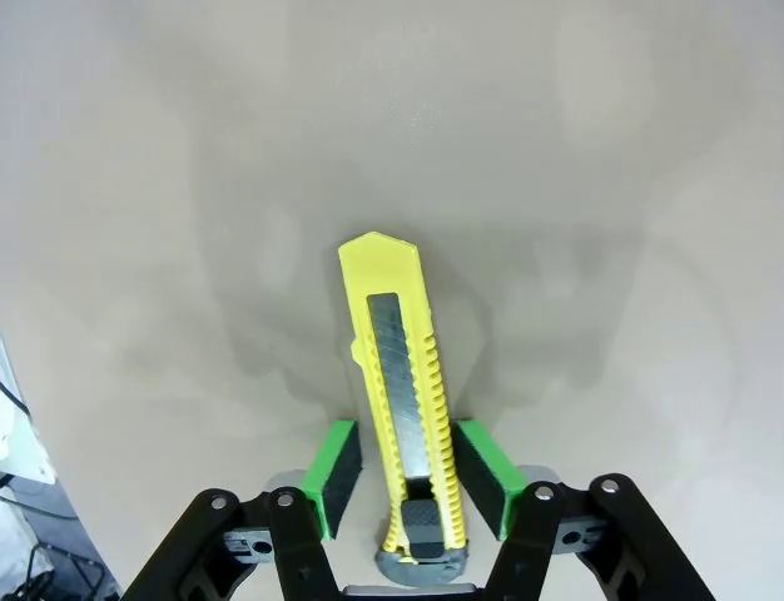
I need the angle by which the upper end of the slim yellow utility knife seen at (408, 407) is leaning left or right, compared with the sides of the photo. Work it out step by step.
Ends: upper (380, 231); lower (437, 583)
Result: left by 9°
